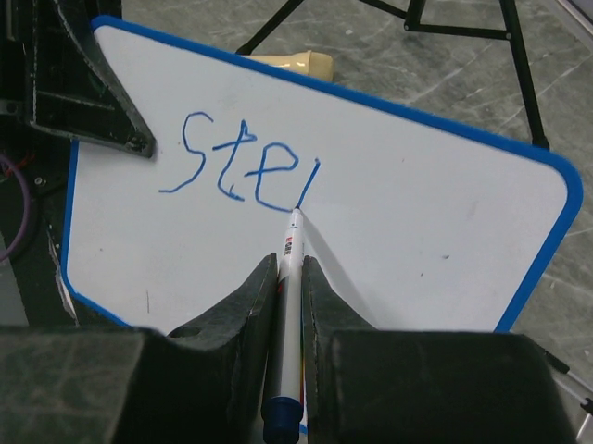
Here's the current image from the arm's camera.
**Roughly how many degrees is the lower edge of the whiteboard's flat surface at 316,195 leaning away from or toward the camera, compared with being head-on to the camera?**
7 degrees away.

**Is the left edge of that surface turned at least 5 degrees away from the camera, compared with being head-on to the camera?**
Yes.

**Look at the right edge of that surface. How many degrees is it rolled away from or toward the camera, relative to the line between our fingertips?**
20 degrees toward.

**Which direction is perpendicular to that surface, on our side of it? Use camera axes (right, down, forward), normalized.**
[-0.37, 0.18, -0.91]

